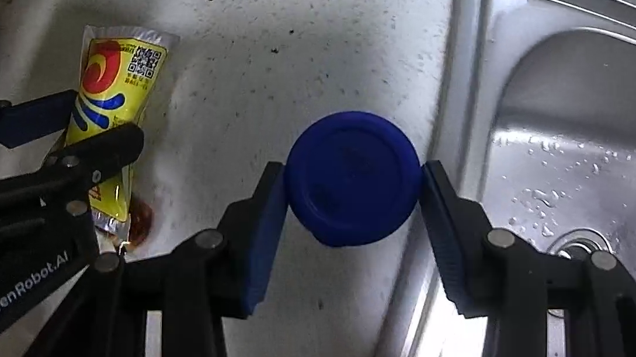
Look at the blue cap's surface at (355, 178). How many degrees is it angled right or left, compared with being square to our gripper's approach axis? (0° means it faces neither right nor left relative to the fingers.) 6° left
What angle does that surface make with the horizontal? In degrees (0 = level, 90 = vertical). 8°
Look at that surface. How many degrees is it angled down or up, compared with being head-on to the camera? 1° down
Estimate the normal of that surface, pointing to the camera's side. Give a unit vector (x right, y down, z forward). [-0.19, 0.02, -0.98]
